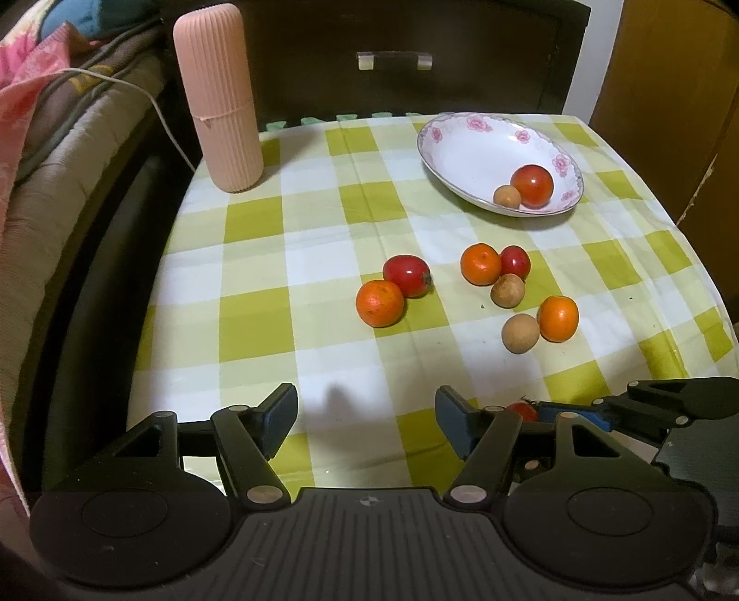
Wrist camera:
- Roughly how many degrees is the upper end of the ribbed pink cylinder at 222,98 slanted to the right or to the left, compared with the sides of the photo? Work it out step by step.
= Ends: upper 206,7; lower 243,190
Result: 11 degrees left.
